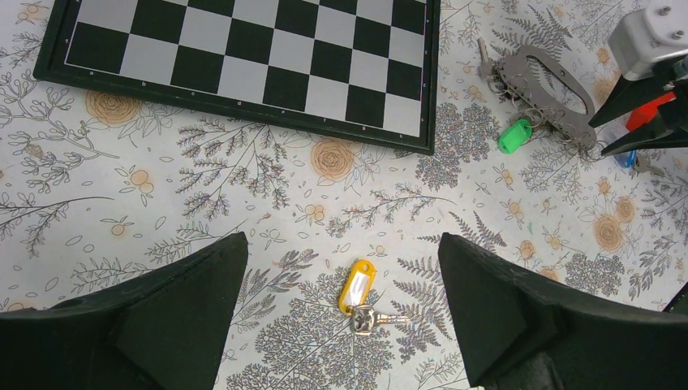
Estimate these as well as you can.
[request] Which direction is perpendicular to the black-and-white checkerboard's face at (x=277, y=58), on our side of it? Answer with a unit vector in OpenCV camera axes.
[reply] (0.26, -0.18, -0.95)
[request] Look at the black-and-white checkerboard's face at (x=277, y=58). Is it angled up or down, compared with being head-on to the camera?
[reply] up
